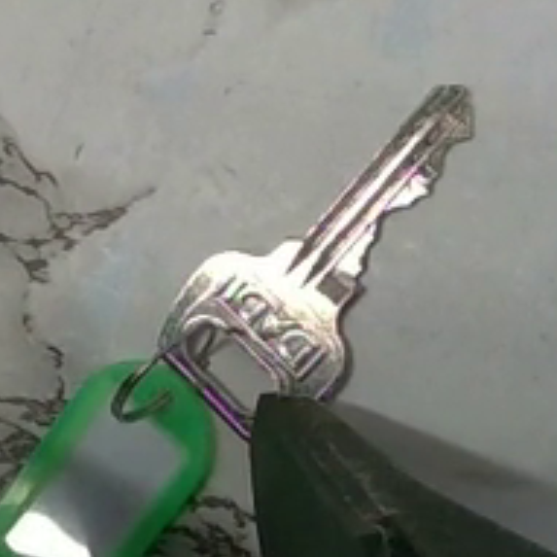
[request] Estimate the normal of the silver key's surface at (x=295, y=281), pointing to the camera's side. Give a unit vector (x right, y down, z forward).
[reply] (-0.31, -0.07, -0.95)
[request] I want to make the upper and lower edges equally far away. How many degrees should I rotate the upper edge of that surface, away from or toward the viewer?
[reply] Turn it toward the viewer by 4°.
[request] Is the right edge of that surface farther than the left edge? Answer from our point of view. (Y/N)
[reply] N
